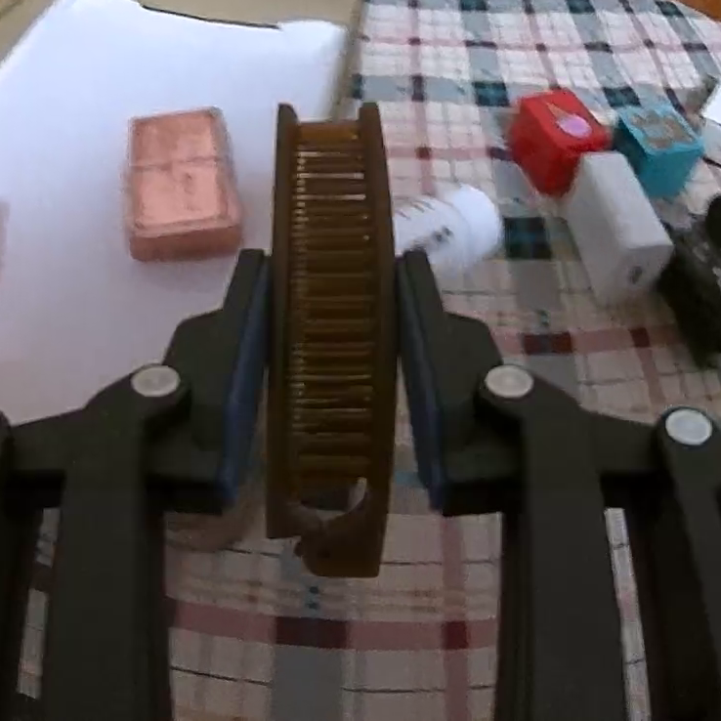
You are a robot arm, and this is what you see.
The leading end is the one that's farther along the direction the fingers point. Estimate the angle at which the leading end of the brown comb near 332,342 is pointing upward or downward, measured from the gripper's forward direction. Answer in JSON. {"direction": "up", "degrees": 41}
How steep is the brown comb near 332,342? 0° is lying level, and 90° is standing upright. 16°
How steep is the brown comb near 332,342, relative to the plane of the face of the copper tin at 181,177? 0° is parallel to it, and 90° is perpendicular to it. 17°
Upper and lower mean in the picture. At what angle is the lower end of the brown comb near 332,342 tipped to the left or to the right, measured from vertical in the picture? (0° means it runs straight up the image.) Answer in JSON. {"direction": "right", "degrees": 1}
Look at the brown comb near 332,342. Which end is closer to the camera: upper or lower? lower
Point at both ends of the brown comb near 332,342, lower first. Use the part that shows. 337,577 and 327,104
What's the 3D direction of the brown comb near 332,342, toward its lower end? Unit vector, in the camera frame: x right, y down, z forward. [0.04, 0.98, -0.18]
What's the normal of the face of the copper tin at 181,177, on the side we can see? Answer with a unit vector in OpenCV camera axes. [0.06, -0.47, -0.88]
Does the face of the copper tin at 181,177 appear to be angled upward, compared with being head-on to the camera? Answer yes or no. yes
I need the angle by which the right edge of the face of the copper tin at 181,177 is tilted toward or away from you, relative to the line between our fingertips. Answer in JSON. {"direction": "away", "degrees": 1}
